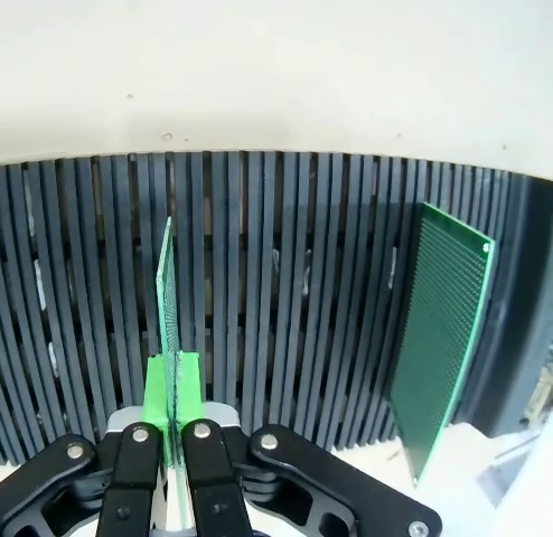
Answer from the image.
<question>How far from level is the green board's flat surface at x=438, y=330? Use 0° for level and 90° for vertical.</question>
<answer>75 degrees.</answer>
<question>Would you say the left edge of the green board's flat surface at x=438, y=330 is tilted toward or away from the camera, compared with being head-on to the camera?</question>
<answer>Away.</answer>
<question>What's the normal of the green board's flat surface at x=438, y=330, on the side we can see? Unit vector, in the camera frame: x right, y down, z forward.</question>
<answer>x=-1.00, y=-0.04, z=-0.02</answer>
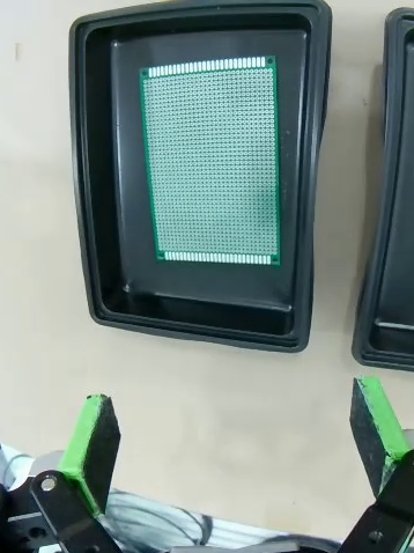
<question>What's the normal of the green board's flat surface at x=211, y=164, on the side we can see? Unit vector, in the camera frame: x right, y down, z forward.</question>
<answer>x=-0.31, y=0.38, z=-0.87</answer>
